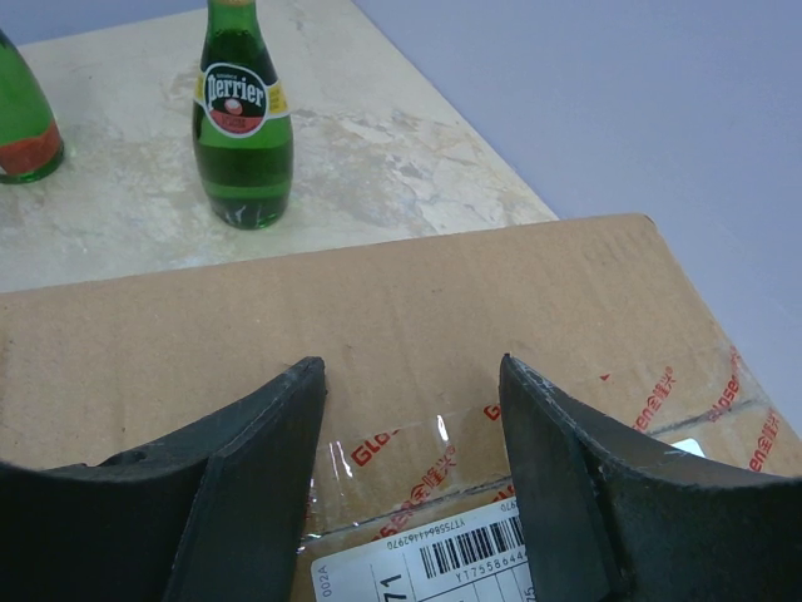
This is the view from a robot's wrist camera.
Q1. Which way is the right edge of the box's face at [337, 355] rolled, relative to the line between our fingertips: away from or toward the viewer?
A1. away from the viewer

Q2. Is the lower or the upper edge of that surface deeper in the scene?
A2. the upper edge

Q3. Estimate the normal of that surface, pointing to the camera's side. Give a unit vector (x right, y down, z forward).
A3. [0.18, -0.49, -0.85]

